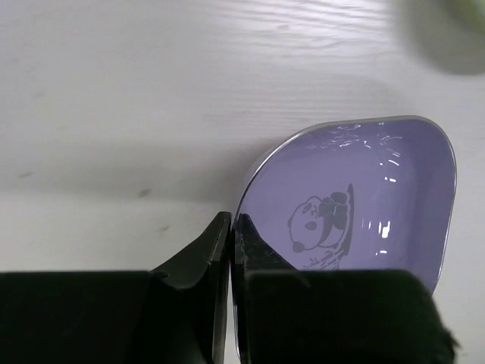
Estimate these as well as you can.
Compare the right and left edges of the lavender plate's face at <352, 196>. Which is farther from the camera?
The right edge.

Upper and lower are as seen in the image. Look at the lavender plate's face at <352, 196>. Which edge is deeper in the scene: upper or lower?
The lower edge.

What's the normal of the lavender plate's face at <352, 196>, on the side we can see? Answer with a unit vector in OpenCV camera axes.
[0.13, 0.26, -0.96]

